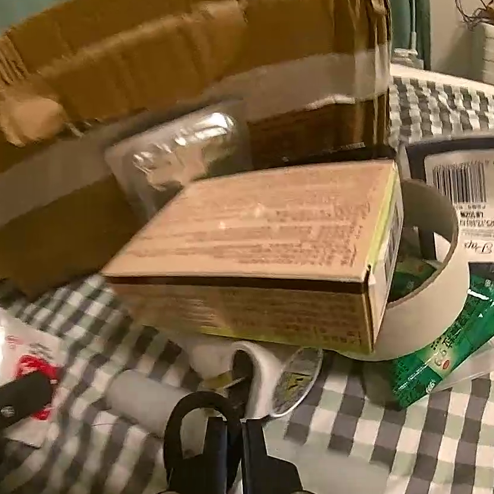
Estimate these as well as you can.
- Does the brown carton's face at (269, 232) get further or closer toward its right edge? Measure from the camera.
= Closer
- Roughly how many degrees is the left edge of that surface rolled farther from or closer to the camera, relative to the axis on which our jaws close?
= Farther by 21°
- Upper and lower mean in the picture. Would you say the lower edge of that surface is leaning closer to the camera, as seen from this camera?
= Yes
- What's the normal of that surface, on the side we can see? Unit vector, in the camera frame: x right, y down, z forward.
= [-0.34, -0.79, -0.51]
